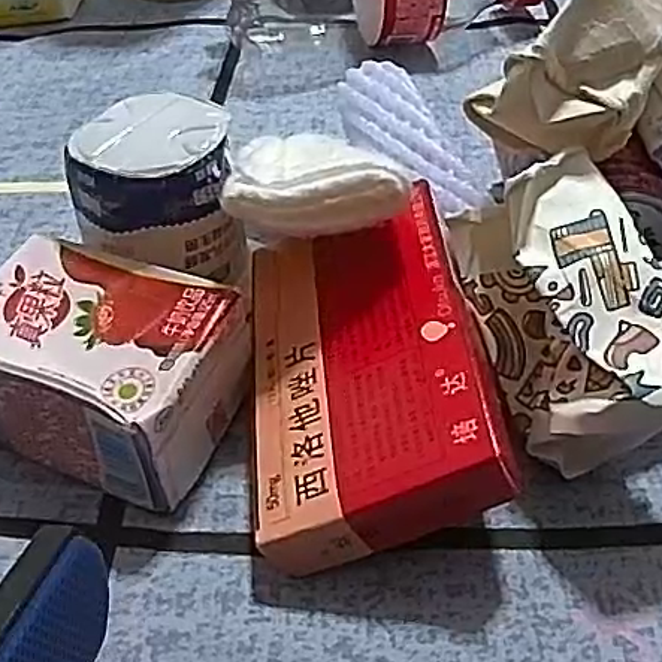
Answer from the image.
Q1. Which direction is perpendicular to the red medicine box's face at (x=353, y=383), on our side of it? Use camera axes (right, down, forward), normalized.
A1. [-0.42, -0.63, -0.66]

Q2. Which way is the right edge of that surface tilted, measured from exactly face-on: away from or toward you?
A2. Toward me.

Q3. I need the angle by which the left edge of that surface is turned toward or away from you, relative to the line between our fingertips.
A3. Away from me by 21 degrees.

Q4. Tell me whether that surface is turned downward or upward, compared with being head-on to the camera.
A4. Upward.

